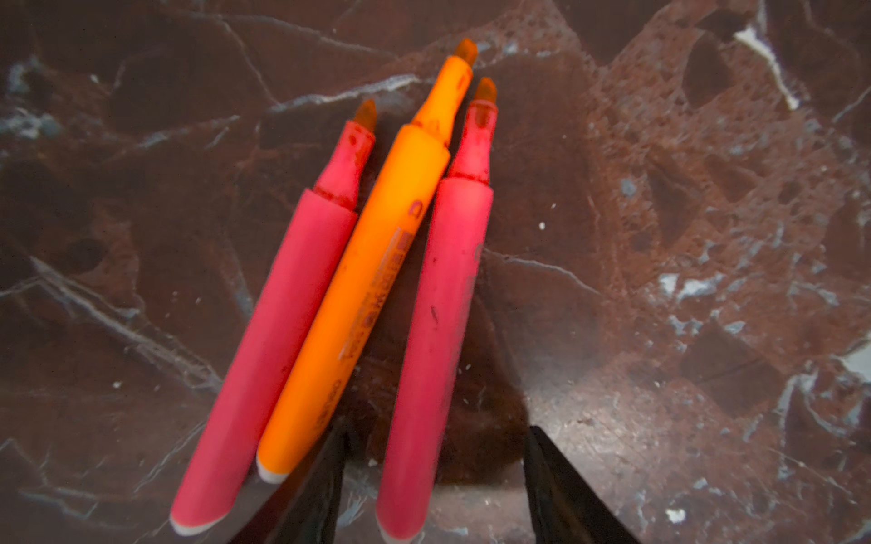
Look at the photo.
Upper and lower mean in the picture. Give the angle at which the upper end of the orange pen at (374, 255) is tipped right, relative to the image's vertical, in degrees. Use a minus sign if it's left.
24
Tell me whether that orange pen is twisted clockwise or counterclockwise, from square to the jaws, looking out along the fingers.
Clockwise
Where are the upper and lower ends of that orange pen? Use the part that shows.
(471, 41) and (271, 482)
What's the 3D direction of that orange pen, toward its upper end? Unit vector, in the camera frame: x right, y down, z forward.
x=0.45, y=-0.89, z=-0.07
